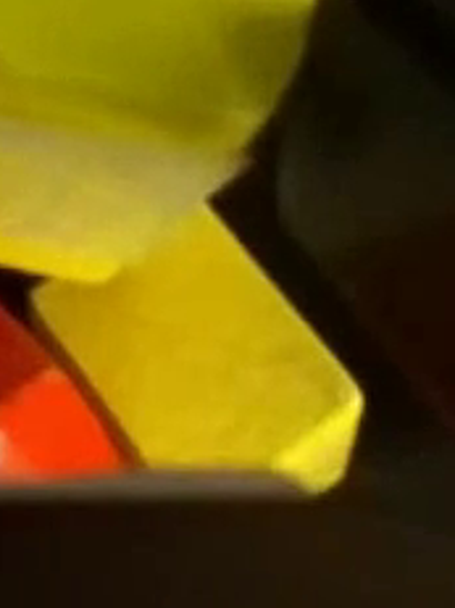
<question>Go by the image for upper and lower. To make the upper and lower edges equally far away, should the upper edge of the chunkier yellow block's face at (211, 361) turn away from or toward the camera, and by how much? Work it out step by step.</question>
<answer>Normal (right, down, forward): x=0.03, y=-0.08, z=-1.00
Result: turn it toward the camera by 3 degrees</answer>
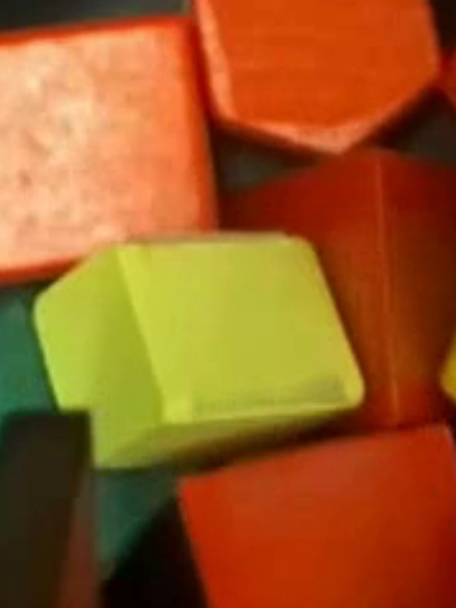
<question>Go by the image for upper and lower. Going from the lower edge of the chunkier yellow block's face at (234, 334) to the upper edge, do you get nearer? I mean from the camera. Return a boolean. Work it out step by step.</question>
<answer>Normal (right, down, forward): x=0.49, y=-0.43, z=-0.76
Result: false</answer>
